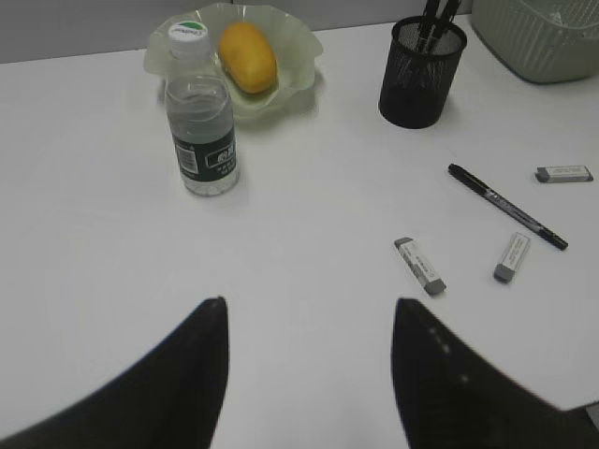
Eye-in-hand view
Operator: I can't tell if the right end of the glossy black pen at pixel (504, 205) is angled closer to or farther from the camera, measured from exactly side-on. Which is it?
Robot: closer
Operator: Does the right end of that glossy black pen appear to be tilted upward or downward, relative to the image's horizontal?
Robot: down
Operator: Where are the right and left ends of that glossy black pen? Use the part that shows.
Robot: (566, 248) and (448, 166)
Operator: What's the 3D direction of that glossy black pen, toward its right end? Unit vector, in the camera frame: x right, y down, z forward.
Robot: x=0.65, y=0.62, z=-0.43
